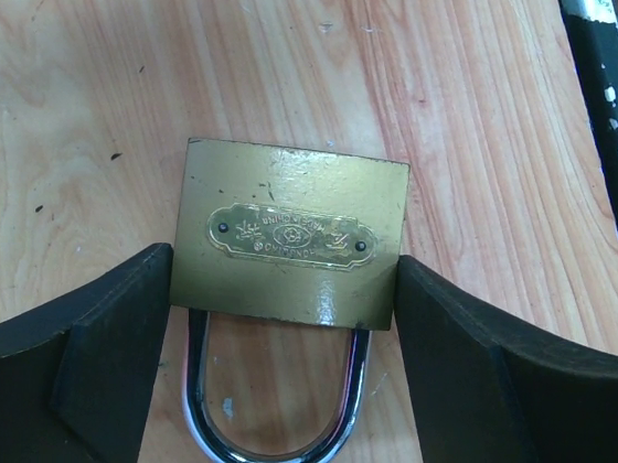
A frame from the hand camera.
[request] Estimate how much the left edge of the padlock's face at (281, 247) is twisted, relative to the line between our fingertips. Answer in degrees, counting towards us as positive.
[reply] 2
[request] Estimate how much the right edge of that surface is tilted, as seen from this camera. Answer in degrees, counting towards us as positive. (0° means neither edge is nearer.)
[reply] -1
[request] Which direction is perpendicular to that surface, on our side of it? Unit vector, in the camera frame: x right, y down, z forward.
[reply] (0.08, 0.03, -1.00)
